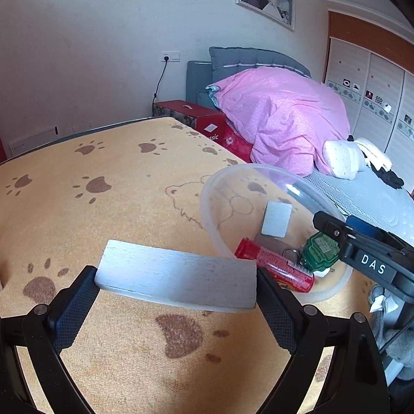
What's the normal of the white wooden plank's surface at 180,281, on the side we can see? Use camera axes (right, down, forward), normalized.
(0.12, -0.63, -0.77)

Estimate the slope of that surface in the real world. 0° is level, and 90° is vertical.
8°

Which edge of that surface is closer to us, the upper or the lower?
the lower edge

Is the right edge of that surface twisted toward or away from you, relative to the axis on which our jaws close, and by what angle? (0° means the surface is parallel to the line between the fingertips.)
toward me by 1°

